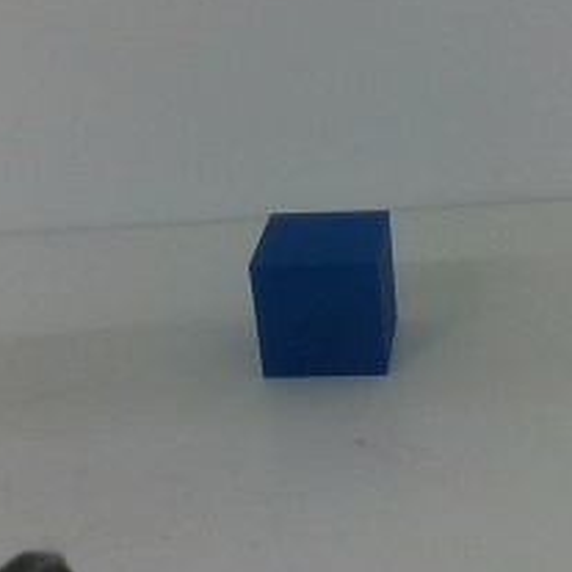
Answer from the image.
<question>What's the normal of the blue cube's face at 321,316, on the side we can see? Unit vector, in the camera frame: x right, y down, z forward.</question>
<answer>(-0.11, 0.56, -0.82)</answer>
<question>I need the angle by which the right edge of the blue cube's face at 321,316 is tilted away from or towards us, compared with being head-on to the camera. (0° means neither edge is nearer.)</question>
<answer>Towards us by 6°.</answer>
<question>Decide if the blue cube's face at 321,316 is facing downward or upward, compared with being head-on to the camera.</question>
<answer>Downward.</answer>
